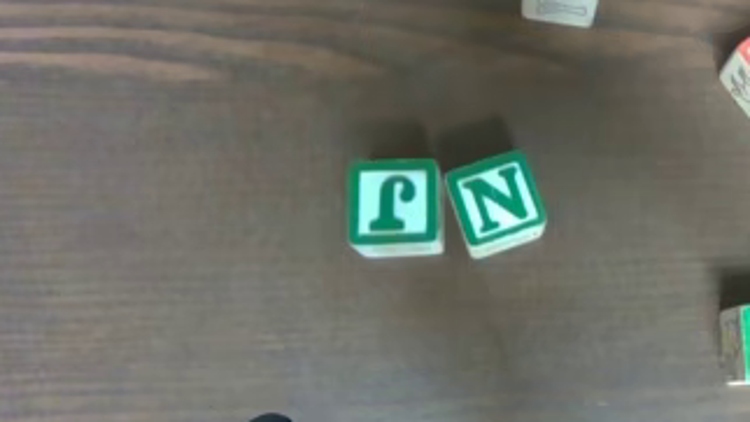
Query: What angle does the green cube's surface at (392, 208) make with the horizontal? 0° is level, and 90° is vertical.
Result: 1 degree.
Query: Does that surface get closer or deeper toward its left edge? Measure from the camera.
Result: Deeper.
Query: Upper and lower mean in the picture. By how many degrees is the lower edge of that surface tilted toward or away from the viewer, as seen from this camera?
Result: Toward the viewer by 10 degrees.
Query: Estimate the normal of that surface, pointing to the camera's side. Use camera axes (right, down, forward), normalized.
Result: [-0.16, -0.18, -0.97]
